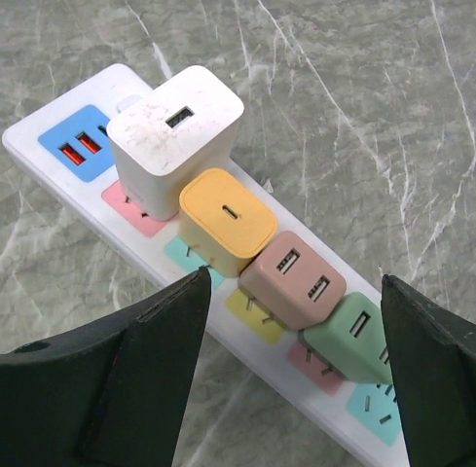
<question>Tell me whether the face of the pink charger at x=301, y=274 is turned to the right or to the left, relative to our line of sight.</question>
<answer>right</answer>
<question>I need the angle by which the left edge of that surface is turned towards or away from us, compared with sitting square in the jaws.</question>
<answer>18 degrees towards</answer>
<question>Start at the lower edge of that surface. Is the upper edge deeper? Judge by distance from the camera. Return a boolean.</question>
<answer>true</answer>
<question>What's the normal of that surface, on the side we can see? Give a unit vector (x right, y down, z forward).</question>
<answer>(0.12, -0.28, -0.95)</answer>
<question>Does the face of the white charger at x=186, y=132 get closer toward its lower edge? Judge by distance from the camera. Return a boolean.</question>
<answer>true</answer>
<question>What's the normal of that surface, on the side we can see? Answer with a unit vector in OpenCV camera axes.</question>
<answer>(0.15, -0.30, -0.94)</answer>
